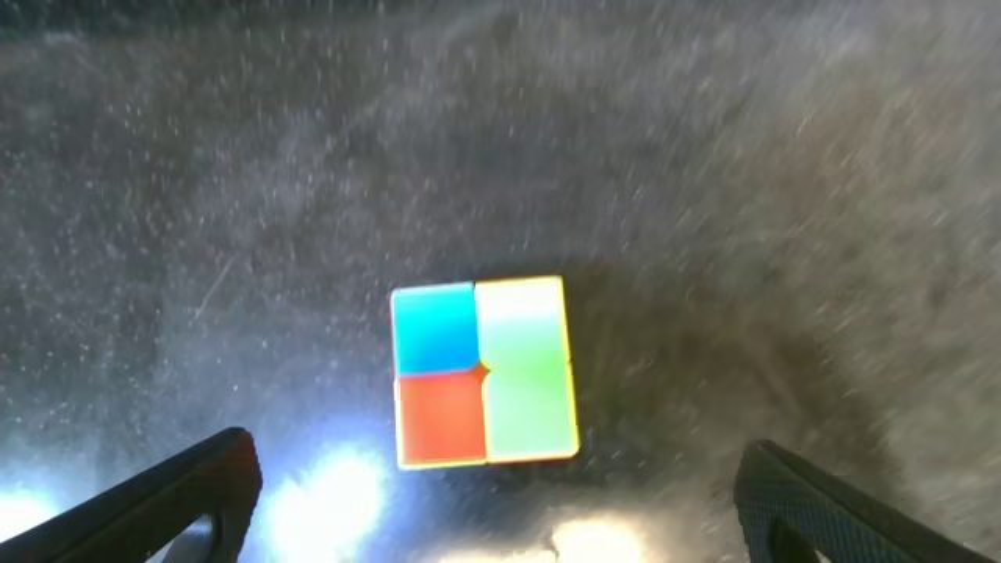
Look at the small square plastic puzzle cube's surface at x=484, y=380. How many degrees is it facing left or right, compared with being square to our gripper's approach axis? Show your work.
Normal (right, down, forward): x=-0.07, y=-0.20, z=-0.98
Fingers: x=0.01, y=-0.47, z=0.88
Result: left by 5°
